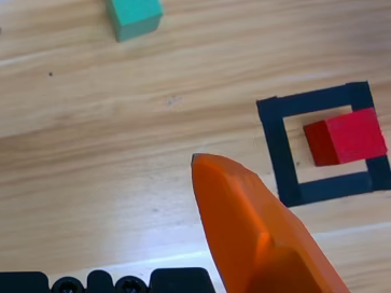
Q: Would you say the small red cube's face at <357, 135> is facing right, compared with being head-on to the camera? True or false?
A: true
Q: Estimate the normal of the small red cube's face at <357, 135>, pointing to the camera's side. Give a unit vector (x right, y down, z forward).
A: [0.28, -0.10, -0.96]
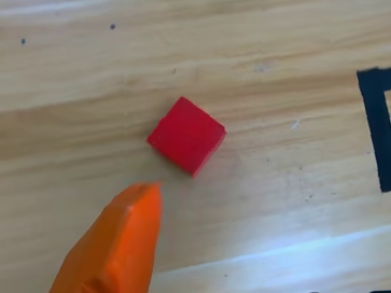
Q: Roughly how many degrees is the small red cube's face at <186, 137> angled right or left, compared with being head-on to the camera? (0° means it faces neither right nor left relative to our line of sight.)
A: 4° left
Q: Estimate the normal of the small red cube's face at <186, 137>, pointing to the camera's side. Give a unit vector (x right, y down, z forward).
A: [-0.05, -0.11, -0.99]
